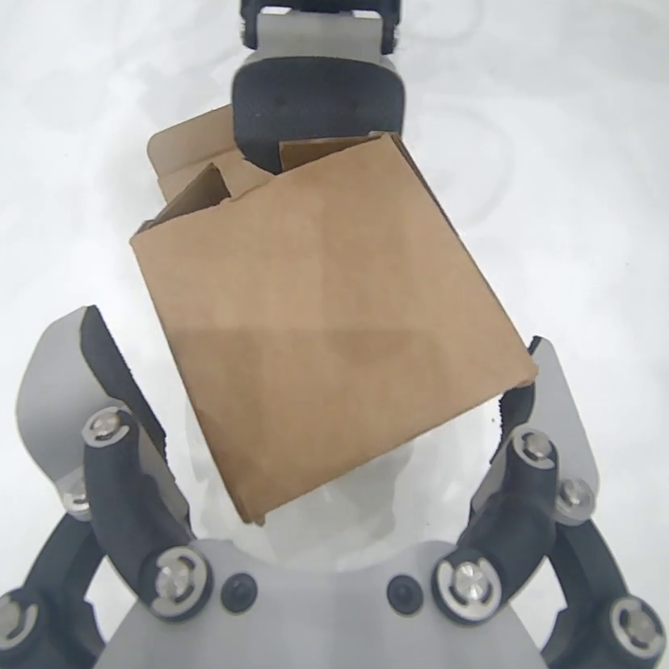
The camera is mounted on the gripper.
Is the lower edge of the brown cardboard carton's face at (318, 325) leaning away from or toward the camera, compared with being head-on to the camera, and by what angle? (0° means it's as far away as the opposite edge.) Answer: Toward by 15°
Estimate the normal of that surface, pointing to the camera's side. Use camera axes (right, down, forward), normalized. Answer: (0.03, -0.24, -0.97)
